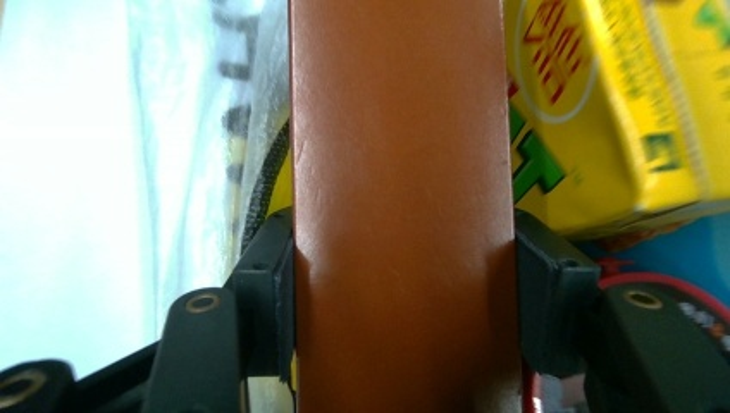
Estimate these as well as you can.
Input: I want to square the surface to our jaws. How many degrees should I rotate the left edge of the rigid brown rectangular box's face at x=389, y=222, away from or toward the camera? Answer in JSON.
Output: {"turn": "none", "degrees": 0}
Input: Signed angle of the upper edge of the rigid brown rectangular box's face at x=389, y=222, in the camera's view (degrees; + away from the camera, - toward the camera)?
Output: -2
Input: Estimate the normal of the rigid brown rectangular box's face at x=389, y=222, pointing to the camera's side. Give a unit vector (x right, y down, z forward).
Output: x=0.01, y=0.00, z=-1.00
